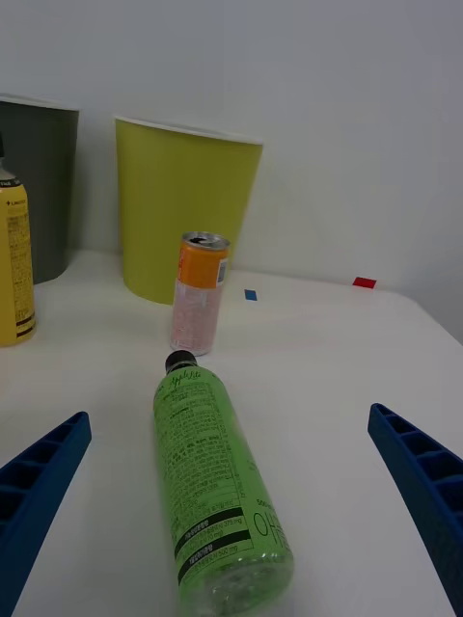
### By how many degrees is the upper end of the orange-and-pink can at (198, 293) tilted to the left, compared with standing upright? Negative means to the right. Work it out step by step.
Ends: upper (207, 232); lower (189, 354)
Axis, lower to upper (right, down, forward): (0.17, -0.87, -0.46)
Up: (0.18, -0.88, -0.45)
Result: 0

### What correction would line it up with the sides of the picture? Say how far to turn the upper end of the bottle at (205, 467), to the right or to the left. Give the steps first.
Ends: upper (180, 350); lower (238, 614)
Result: Turn it right by 12 degrees.

